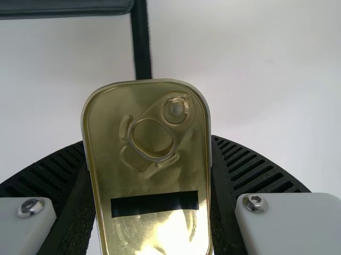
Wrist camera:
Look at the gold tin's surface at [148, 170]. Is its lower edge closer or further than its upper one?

Further.

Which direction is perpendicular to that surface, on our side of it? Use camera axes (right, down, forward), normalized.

[0.06, 0.11, -0.99]

